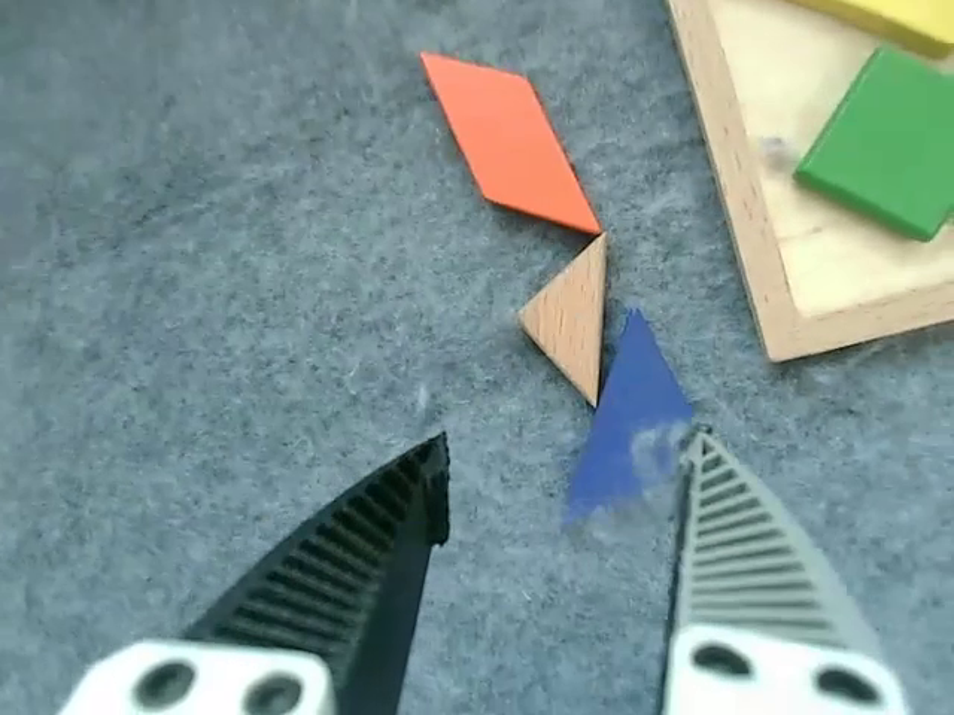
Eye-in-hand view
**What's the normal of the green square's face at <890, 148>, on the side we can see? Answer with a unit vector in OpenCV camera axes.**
[-0.25, 0.03, -0.97]

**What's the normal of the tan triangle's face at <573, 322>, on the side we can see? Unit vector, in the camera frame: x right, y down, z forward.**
[-0.26, 0.02, -0.97]

